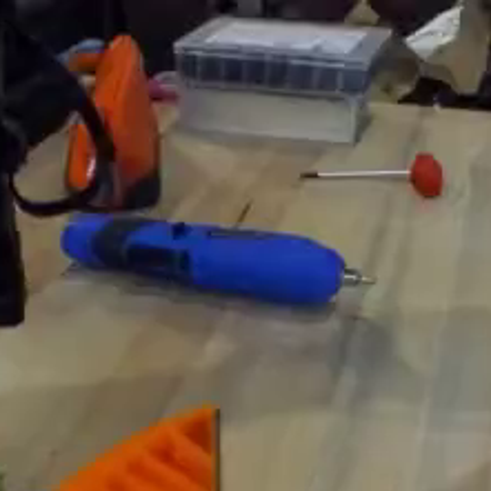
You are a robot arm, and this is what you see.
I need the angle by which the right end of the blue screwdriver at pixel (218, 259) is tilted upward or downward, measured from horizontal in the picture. 10 degrees downward
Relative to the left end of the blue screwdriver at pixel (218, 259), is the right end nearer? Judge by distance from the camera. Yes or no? yes
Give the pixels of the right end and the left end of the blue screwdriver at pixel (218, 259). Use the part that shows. (371, 285) and (63, 232)
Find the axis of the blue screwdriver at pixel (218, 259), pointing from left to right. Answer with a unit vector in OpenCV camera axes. x=0.94, y=0.15, z=-0.31
